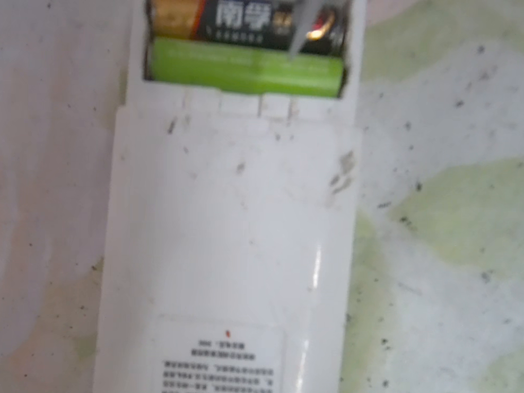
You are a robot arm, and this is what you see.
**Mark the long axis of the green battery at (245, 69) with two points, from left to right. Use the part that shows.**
(150, 56) and (341, 83)

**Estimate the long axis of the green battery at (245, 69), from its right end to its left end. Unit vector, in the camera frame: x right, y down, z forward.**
(-0.98, -0.14, -0.14)

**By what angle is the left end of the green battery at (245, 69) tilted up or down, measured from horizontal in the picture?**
Up by 8°.

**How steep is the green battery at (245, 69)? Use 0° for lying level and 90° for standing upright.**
15°.

